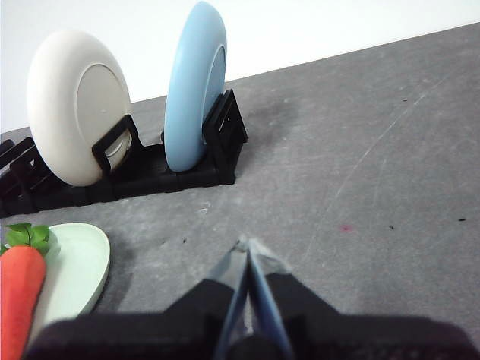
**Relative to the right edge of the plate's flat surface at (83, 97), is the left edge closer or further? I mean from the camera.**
Closer.

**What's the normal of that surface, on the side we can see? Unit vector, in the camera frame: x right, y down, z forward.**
(0.98, 0.07, -0.16)

